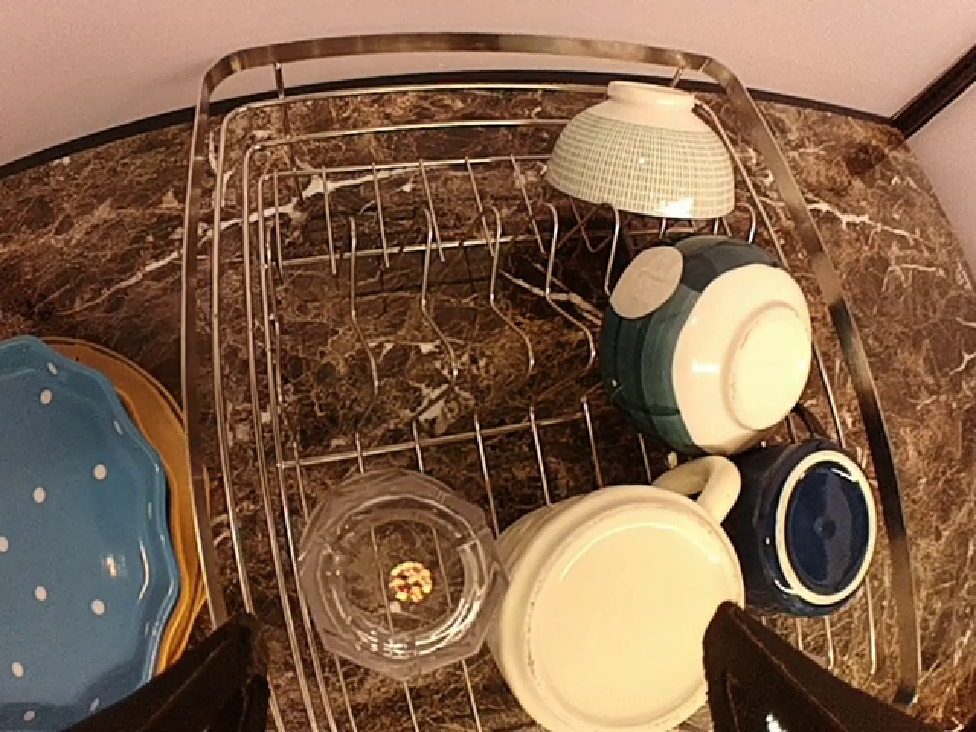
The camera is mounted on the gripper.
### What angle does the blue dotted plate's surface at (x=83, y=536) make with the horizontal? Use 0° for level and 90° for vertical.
3 degrees

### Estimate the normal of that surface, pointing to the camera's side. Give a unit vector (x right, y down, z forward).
(0.24, -0.31, -0.92)

